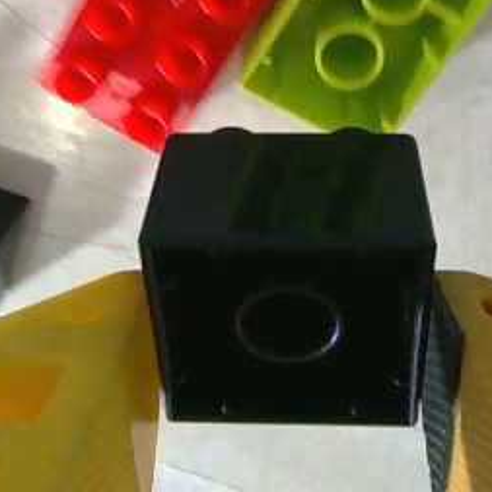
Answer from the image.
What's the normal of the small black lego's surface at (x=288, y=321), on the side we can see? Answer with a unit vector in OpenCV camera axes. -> (-0.07, 0.62, -0.78)
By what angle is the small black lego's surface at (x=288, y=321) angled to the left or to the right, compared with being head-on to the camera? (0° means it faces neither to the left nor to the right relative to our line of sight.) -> 2° to the left
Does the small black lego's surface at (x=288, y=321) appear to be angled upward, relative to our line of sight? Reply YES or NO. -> NO
